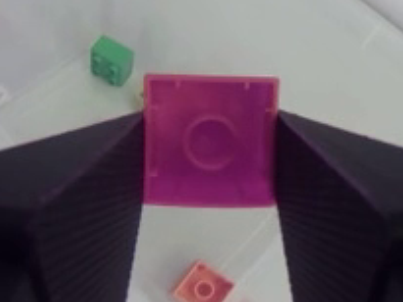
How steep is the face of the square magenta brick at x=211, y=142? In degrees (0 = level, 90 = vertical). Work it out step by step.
Normal (right, down, forward): (-0.01, 0.18, -0.98)
Up: (0.16, -0.40, -0.90)
Result: 35°
